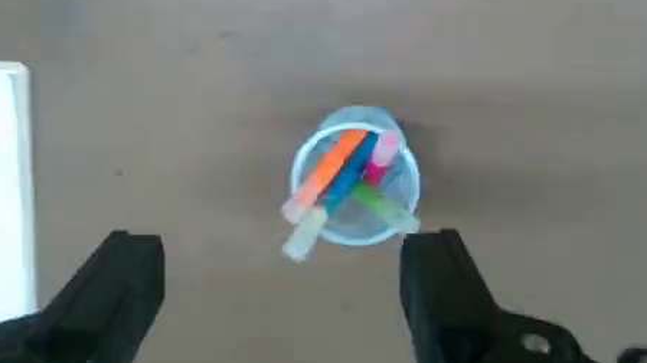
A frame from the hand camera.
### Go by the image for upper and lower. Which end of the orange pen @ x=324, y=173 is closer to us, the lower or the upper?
The lower end

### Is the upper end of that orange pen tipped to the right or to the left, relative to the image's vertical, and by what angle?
To the right by 38 deg

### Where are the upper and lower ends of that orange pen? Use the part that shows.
x=360, y=127 and x=287, y=220

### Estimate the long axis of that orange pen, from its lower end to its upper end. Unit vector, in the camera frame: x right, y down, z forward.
x=0.61, y=-0.78, z=0.15

